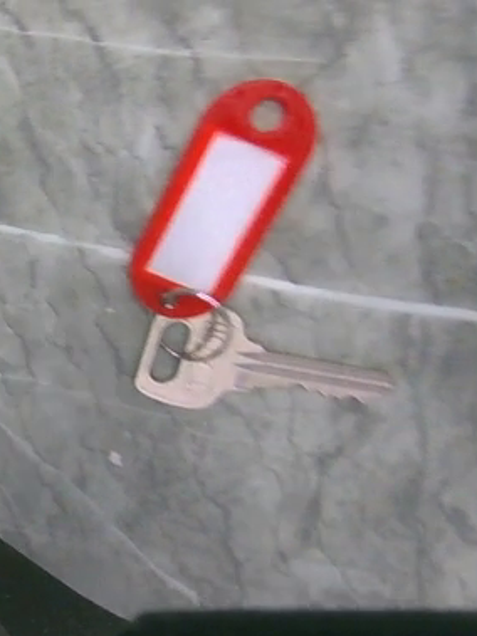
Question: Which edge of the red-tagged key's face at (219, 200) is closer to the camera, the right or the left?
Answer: Left

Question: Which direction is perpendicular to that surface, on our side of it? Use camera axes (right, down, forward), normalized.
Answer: [0.17, 0.25, -0.95]

